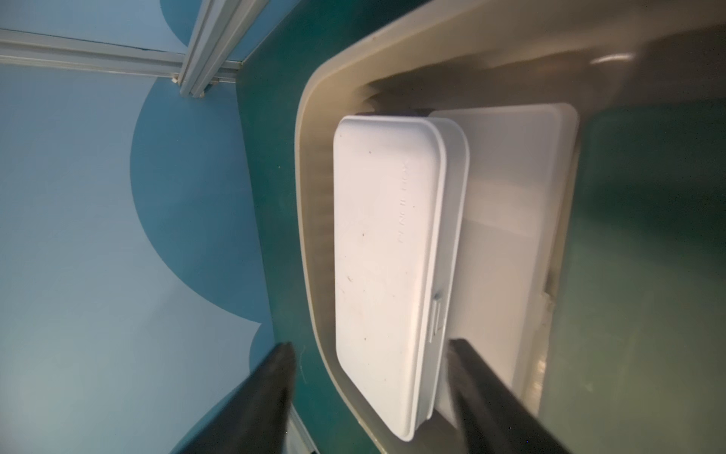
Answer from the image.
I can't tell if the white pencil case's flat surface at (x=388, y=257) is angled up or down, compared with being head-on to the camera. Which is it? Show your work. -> Normal (right, down, forward): [-0.76, 0.20, -0.62]
Result: down
